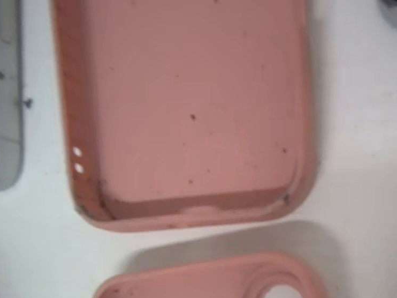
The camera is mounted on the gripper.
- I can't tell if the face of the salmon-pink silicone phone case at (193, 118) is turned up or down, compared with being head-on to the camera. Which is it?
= up
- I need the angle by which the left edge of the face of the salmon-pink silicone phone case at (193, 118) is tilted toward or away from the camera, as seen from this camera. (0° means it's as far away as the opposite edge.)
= 35° away
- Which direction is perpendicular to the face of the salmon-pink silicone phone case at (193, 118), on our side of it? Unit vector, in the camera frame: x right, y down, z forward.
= x=-0.55, y=-0.24, z=-0.80
